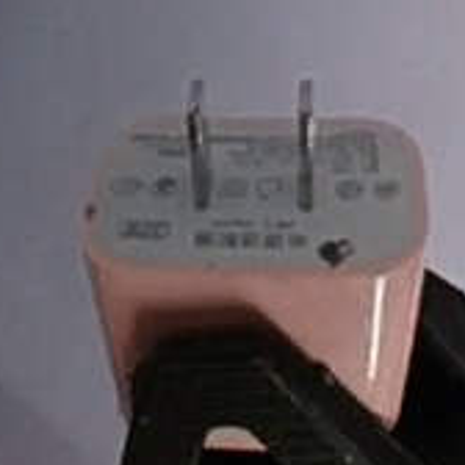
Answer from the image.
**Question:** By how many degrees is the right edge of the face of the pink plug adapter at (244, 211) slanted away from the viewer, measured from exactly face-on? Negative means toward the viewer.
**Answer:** 0

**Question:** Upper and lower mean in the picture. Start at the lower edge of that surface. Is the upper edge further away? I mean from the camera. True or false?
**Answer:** True.

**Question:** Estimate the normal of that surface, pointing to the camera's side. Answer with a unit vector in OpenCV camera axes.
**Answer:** (-0.01, -0.47, -0.88)

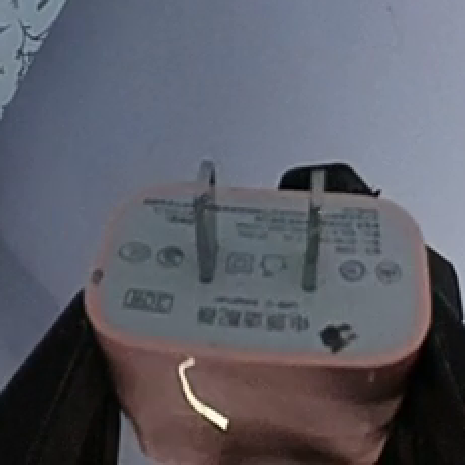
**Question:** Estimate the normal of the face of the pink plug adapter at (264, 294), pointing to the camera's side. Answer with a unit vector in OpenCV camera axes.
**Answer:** (0.02, -0.47, -0.88)

